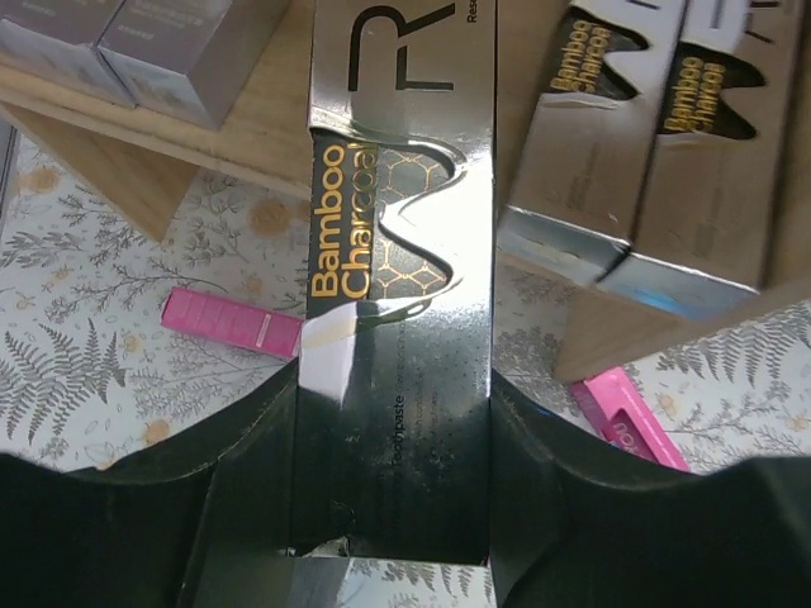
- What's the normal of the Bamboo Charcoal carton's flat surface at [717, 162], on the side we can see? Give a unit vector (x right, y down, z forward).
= [-0.02, -0.28, -0.96]
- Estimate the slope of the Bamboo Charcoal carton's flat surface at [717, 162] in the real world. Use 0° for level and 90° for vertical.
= 2 degrees
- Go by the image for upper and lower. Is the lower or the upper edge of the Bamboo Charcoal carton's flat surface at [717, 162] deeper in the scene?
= the upper edge
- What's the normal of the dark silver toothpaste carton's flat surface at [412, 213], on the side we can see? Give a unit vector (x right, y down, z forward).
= [-0.04, -0.12, -0.99]
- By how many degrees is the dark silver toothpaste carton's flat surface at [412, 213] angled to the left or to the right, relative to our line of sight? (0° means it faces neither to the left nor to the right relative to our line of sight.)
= 1 degree to the left
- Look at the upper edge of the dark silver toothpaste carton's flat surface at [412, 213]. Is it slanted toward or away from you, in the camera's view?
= away from me
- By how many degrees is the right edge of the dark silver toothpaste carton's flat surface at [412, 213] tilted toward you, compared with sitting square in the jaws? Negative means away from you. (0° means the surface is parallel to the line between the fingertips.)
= 3
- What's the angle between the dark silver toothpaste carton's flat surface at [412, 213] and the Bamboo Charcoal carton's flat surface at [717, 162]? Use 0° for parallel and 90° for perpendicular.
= 10 degrees
